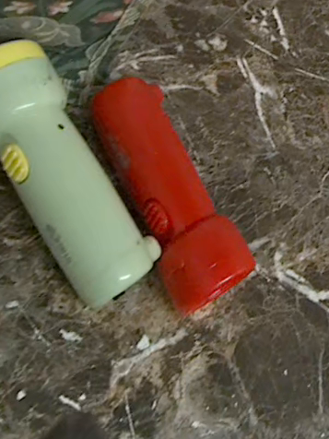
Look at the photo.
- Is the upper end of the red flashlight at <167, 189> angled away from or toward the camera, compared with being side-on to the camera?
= Away.
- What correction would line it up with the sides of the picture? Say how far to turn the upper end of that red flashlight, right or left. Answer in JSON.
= {"turn": "right", "degrees": 27}
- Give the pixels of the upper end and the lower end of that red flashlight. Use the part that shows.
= <112, 83> and <221, 295>
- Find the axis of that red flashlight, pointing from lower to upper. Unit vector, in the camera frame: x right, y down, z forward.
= x=-0.46, y=-0.85, z=0.25
